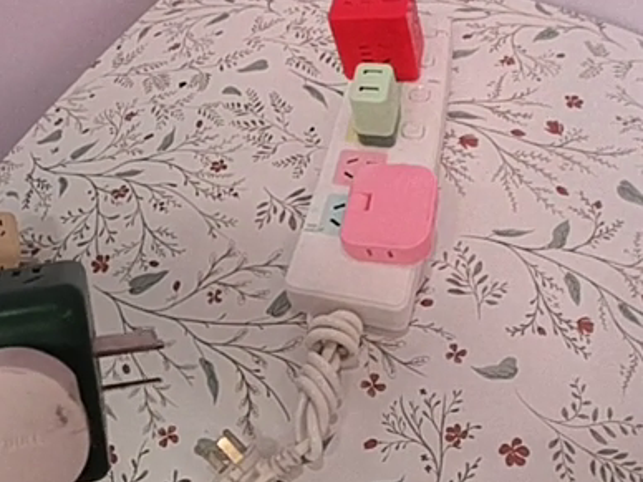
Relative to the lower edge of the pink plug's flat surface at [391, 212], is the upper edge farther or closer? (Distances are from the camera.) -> Farther
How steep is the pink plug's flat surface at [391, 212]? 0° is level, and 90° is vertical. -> 8 degrees
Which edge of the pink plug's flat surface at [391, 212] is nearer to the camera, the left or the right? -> Right
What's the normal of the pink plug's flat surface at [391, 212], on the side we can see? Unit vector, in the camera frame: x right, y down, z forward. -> [-0.30, -0.57, -0.76]
